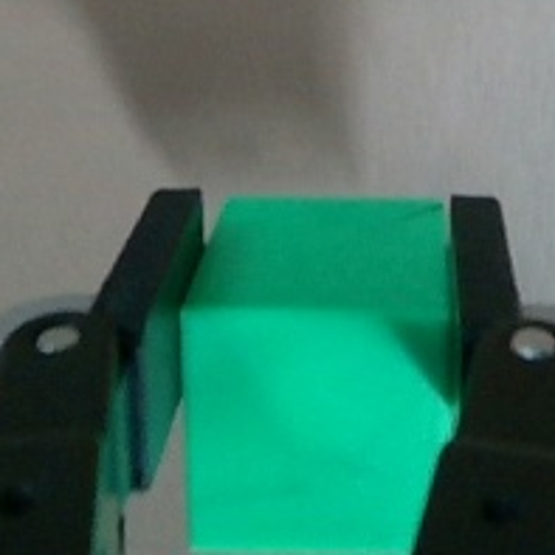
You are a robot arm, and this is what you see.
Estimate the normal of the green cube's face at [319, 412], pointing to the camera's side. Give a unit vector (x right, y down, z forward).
[-0.13, 0.49, -0.86]
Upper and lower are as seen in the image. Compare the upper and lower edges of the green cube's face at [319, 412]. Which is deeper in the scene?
The lower edge
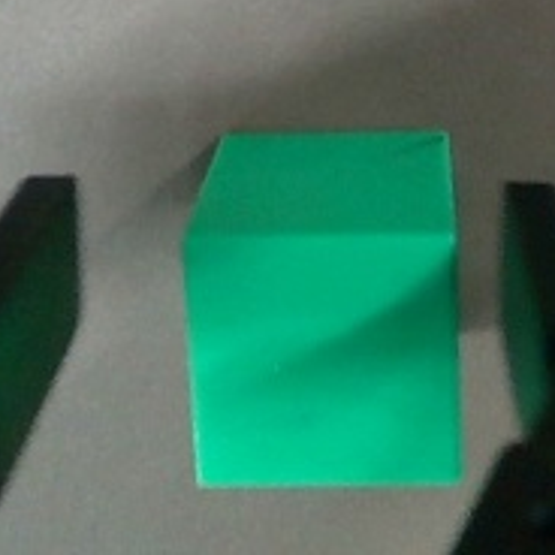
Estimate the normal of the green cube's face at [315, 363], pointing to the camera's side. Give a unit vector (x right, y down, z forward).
[-0.12, 0.41, -0.90]
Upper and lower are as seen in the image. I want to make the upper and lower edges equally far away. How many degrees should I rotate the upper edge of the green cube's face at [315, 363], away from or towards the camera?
Turn it away from the camera by 28 deg
